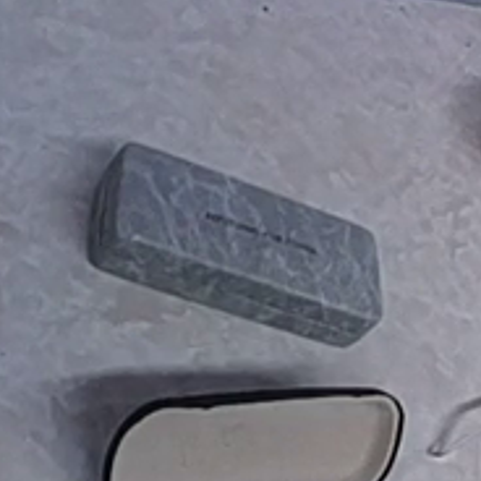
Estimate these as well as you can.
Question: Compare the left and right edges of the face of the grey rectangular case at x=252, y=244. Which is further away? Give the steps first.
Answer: Normal (right, down, forward): [0.49, -0.53, -0.69]
Result: Right

